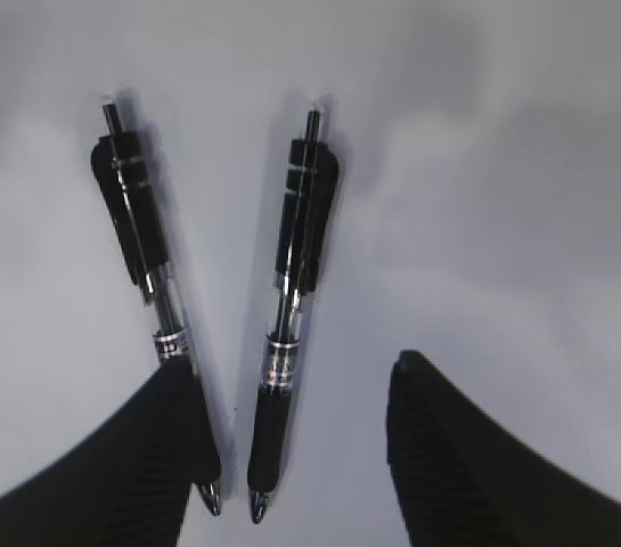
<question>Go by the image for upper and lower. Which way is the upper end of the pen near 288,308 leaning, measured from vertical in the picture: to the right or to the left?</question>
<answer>to the right</answer>
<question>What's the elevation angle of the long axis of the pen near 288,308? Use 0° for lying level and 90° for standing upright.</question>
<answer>0°</answer>
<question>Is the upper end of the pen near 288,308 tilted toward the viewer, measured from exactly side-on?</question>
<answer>yes</answer>
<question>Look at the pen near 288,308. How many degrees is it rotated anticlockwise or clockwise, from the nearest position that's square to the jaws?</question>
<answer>9° clockwise</answer>
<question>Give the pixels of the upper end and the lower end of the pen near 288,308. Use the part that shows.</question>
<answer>321,110 and 253,522</answer>
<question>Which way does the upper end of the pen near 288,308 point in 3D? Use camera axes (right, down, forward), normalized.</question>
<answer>[0.16, -0.95, -0.28]</answer>
